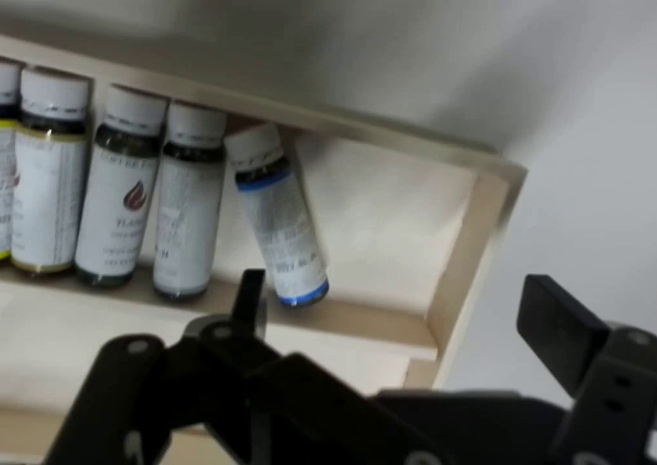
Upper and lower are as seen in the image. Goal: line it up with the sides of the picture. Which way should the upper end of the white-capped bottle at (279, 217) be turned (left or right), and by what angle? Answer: turn it 19° right
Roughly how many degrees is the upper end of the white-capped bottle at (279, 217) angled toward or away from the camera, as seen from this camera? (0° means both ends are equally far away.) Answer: 16° toward the camera
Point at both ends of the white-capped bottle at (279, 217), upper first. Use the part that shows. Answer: (248, 129) and (310, 304)
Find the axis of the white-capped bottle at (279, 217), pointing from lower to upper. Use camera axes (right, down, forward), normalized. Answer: x=-0.29, y=-0.90, z=-0.33
